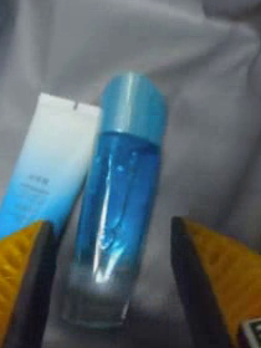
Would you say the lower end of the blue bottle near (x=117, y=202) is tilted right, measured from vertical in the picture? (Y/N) N
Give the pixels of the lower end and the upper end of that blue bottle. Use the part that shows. (x=95, y=327) and (x=138, y=74)
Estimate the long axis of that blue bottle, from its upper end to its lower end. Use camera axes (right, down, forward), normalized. [-0.13, 0.98, -0.12]
